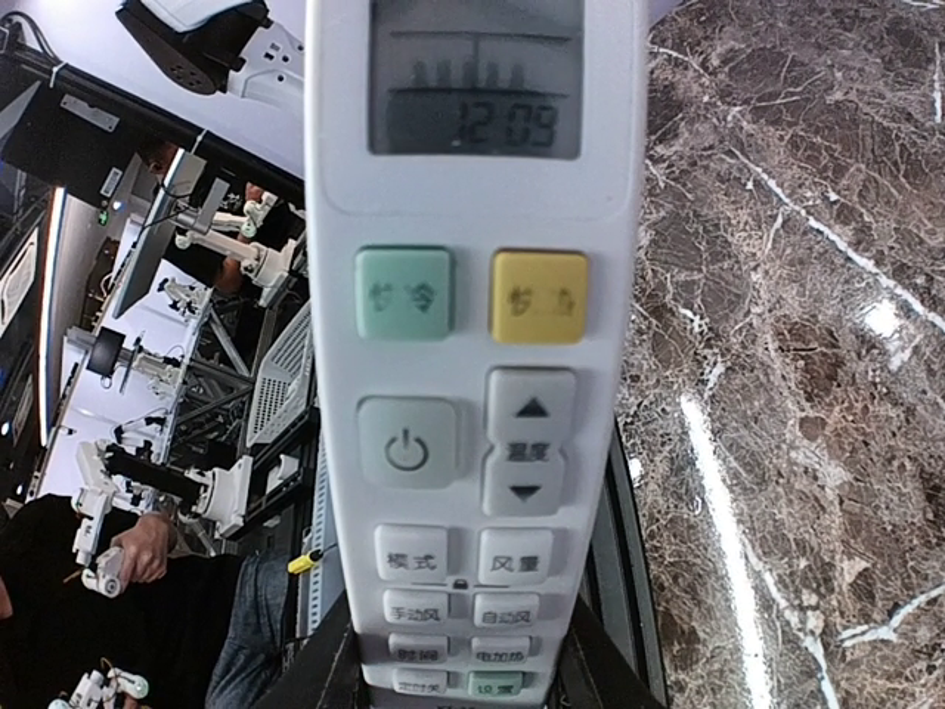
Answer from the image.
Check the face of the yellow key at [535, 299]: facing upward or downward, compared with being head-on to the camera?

Down

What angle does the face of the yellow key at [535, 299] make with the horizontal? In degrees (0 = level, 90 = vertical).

65°

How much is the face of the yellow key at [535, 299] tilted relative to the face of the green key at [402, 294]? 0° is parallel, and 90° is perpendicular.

1°

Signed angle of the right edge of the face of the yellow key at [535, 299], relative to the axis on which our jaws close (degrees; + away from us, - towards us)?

-2

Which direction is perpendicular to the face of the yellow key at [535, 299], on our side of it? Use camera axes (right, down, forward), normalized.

(-0.01, 0.32, -0.95)

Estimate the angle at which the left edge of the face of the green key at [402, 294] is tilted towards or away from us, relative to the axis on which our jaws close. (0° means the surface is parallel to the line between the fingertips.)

Away by 1°

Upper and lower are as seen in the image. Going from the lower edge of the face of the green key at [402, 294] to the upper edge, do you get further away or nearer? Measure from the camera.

Nearer

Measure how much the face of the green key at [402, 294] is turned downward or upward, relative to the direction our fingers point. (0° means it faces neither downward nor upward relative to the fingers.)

Up by 6°

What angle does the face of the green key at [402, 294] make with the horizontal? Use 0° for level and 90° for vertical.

66°

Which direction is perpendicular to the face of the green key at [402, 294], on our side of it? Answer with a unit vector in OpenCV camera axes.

(0.00, 0.33, -0.94)

